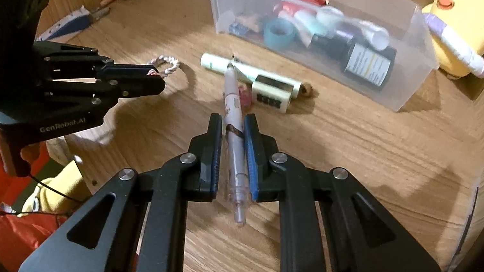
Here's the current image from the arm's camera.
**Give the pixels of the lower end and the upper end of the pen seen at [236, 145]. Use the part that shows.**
[242, 225] and [230, 63]

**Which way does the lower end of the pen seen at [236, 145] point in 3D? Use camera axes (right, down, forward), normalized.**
(0.08, 0.84, -0.54)

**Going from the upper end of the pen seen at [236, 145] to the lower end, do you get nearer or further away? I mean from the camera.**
nearer

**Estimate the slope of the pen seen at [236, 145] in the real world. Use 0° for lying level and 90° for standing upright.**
6°

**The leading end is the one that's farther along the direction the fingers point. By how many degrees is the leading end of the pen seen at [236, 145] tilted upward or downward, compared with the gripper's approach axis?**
up by 24°

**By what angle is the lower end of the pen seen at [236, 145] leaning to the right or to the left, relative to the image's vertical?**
right by 4°

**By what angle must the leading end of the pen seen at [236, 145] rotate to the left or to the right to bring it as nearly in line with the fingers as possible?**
turn it right by 2°

